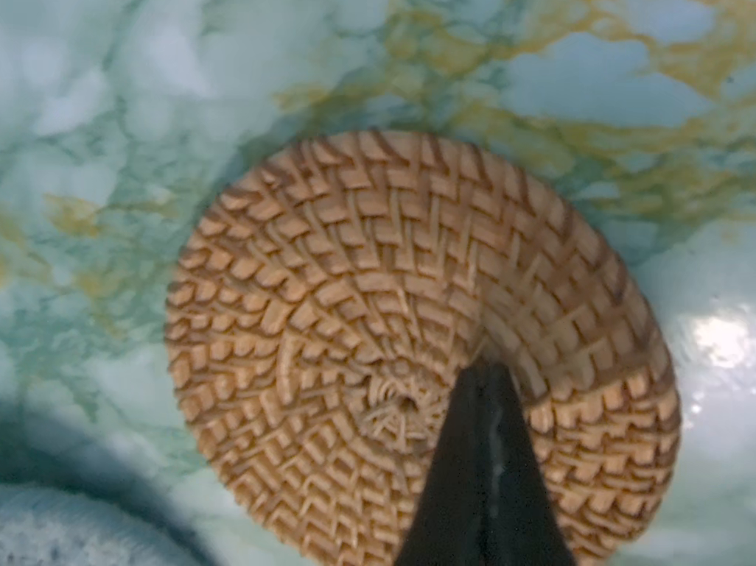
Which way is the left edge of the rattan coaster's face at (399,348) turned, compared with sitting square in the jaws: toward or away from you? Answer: away
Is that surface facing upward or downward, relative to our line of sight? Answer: down
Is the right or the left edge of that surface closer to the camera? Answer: right
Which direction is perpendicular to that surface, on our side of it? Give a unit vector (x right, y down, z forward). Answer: x=-0.31, y=0.49, z=-0.82
